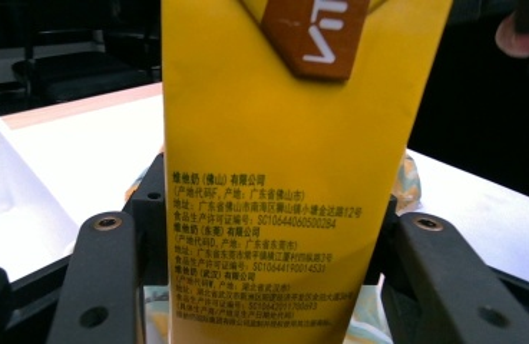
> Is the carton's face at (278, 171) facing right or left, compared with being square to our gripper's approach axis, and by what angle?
Left by 1°
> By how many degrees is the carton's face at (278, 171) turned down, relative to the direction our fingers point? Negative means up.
5
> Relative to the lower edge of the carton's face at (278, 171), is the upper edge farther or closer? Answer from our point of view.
Closer
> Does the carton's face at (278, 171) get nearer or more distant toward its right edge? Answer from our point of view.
More distant
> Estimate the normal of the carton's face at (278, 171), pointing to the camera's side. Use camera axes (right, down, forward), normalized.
(0.09, 0.39, -0.92)
